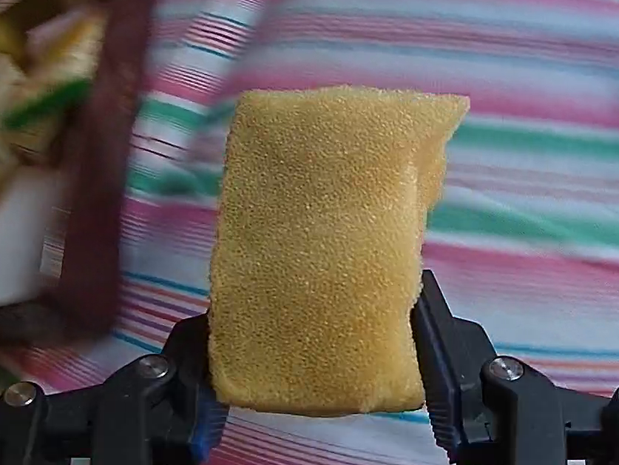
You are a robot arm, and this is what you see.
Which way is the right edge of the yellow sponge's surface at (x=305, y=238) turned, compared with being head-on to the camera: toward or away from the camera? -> Toward
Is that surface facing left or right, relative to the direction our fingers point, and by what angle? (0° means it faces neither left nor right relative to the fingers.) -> 12° left
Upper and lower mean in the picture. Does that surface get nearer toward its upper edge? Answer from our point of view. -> No
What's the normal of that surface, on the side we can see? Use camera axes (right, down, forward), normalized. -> x=-0.18, y=-0.33, z=-0.93
